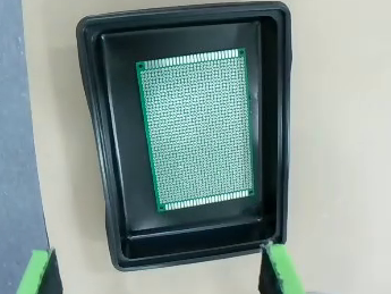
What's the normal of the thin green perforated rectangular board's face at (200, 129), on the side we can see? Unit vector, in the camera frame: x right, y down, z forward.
[0.18, 0.34, -0.92]
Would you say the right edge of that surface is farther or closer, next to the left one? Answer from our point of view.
Farther.
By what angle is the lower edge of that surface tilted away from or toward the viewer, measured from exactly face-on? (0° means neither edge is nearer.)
18° away.
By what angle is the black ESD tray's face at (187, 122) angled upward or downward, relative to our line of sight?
17° down.
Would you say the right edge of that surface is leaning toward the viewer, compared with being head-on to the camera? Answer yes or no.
No.
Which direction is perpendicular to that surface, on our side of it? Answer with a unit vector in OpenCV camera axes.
[0.17, 0.34, -0.92]
